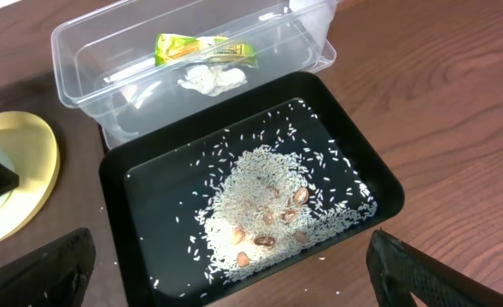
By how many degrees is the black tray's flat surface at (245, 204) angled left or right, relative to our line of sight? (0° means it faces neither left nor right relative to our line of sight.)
Left by 4°
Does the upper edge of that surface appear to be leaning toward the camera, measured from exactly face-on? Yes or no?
No
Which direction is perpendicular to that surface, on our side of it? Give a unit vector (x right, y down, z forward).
x=-0.06, y=-0.42, z=-0.91
